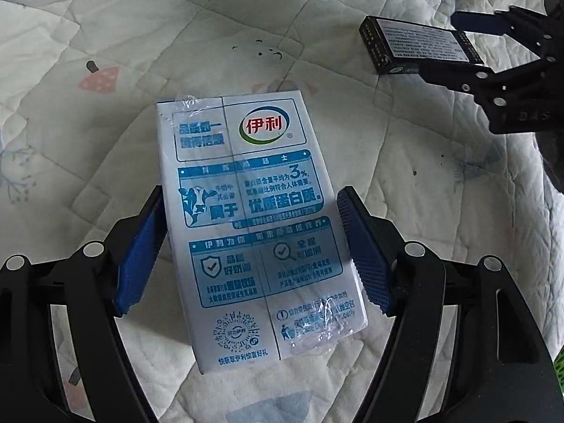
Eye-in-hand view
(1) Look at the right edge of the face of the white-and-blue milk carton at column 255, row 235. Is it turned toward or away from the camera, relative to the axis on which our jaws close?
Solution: Away.
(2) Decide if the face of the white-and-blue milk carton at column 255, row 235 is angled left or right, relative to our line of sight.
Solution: Right.
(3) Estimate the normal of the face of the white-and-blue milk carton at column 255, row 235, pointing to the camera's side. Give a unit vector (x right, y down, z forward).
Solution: (0.24, -0.19, -0.95)
